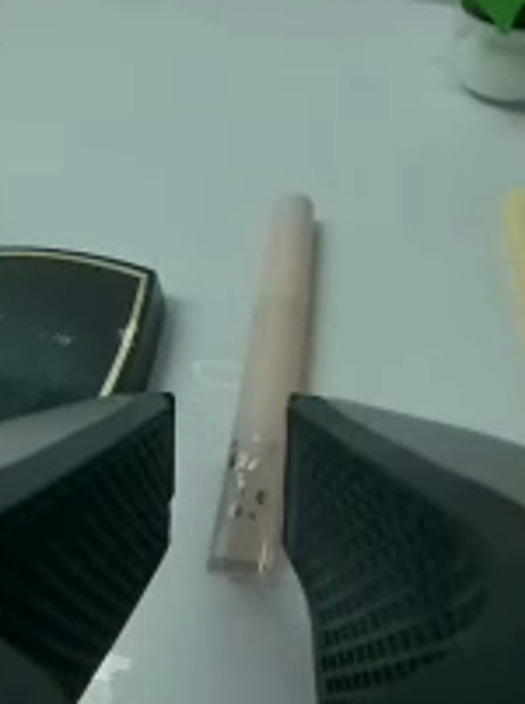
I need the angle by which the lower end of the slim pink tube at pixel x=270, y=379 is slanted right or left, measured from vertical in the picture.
9° left

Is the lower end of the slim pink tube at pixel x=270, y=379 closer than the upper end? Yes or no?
yes

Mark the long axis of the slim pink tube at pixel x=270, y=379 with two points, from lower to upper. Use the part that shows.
x=236, y=576 and x=297, y=196

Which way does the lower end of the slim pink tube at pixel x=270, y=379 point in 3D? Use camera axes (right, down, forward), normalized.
[-0.15, 0.85, -0.51]

